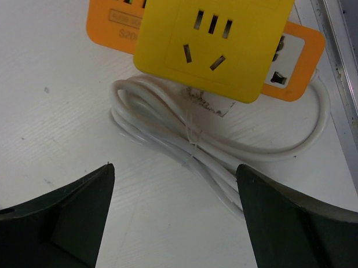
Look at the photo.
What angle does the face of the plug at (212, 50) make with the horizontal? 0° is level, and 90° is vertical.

2°.

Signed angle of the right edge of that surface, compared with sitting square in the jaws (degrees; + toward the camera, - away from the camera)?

3

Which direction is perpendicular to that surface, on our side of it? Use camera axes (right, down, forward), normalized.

[-0.05, 0.31, -0.95]

